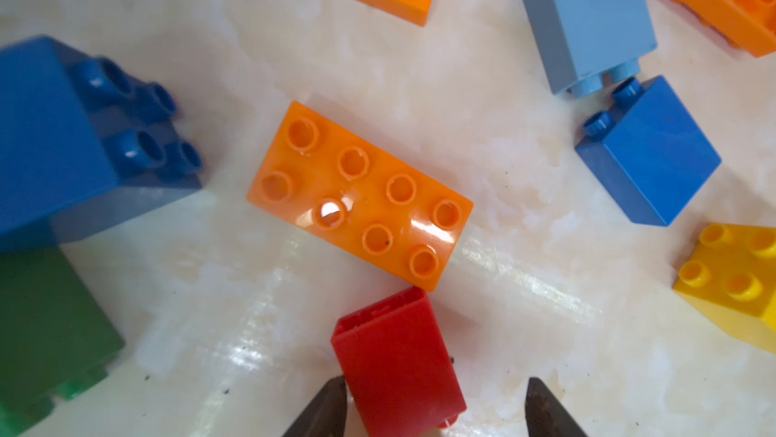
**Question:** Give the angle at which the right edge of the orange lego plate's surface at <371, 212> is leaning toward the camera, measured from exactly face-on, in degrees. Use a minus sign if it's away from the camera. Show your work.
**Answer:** Normal (right, down, forward): [0.00, 0.07, -1.00]
Result: 3

